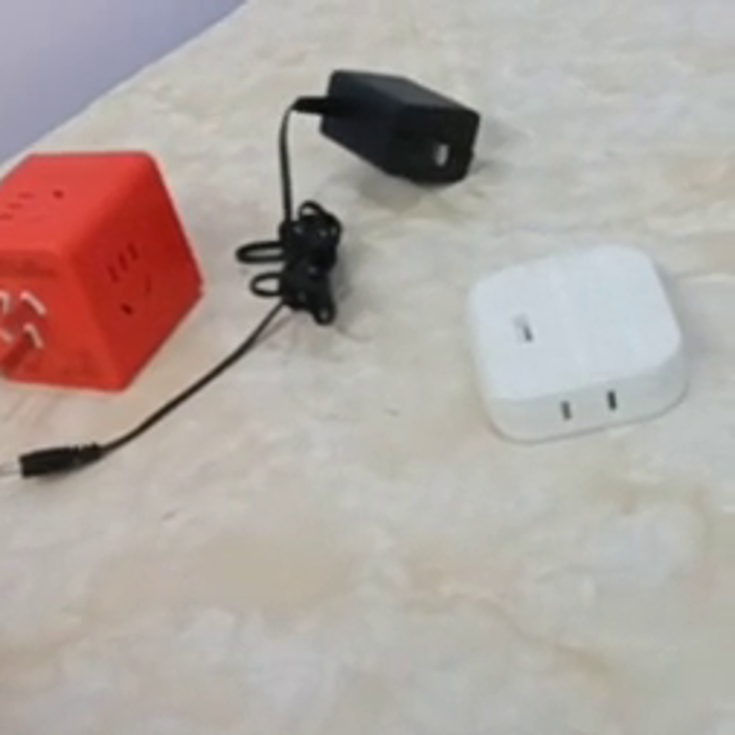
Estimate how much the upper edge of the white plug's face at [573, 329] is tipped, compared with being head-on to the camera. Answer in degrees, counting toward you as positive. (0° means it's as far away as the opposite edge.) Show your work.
Normal (right, down, forward): x=-0.26, y=-0.77, z=-0.58
Result: -53

